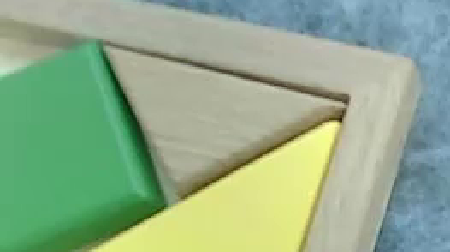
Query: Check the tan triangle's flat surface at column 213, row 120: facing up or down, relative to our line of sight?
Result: up
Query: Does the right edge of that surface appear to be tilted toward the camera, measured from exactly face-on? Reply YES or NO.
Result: YES
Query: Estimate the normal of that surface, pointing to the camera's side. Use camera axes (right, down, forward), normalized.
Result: [-0.40, -0.44, -0.80]
